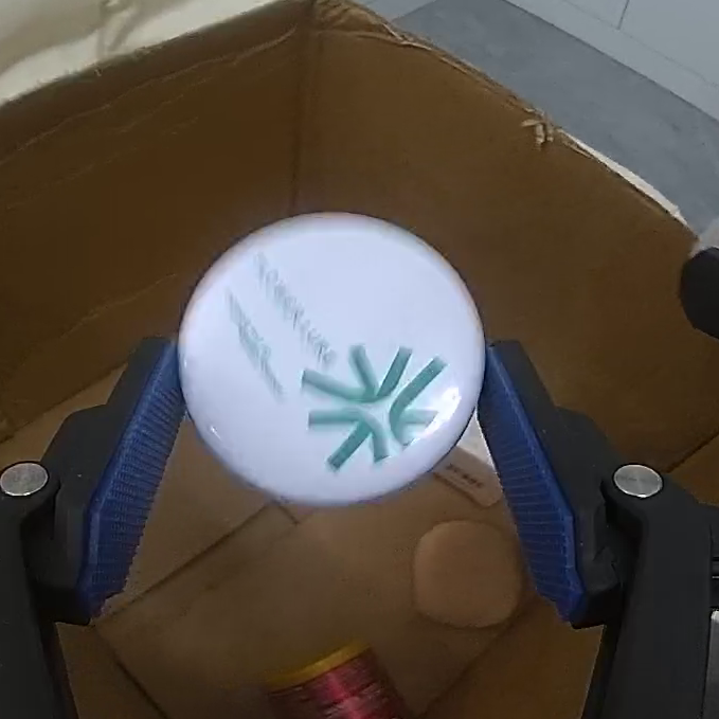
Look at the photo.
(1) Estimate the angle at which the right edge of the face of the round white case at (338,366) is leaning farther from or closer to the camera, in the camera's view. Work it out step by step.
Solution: Normal (right, down, forward): [0.03, -0.28, -0.96]
Result: 0 degrees
